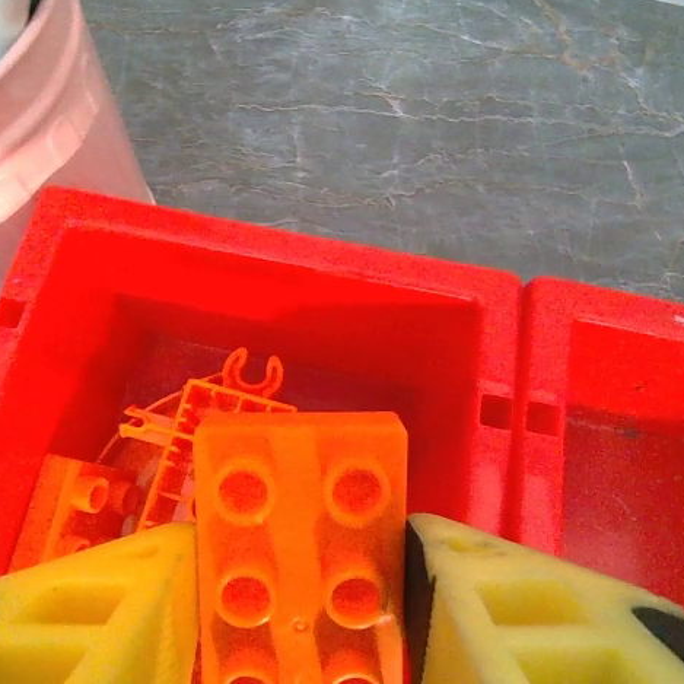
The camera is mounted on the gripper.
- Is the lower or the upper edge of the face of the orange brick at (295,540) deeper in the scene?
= lower
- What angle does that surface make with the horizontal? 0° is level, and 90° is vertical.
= 26 deg
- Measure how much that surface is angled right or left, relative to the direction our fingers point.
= right by 2 deg
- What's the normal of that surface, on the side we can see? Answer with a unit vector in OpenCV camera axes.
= x=0.11, y=0.11, z=-0.99
